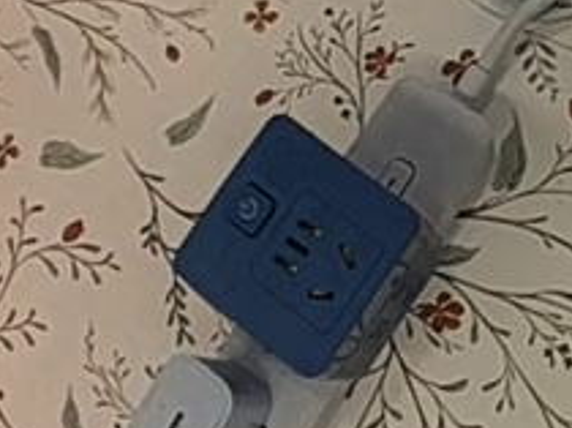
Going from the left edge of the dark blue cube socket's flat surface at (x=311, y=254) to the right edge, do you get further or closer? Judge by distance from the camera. Closer.
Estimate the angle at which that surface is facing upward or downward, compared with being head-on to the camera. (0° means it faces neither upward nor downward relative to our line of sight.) Upward by 8 degrees.
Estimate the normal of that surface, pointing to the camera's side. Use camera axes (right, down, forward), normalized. (-0.27, -0.17, -0.95)
